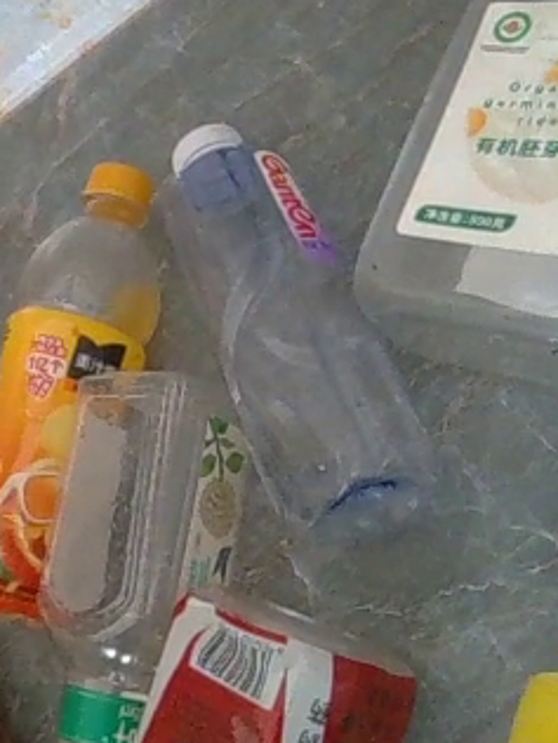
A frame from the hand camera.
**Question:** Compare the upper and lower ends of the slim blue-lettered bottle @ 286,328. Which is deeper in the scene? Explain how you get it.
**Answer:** Ends: upper 200,127; lower 374,534
Axis, lower to upper (right, down, forward): x=-0.31, y=-0.79, z=0.53
Result: Upper

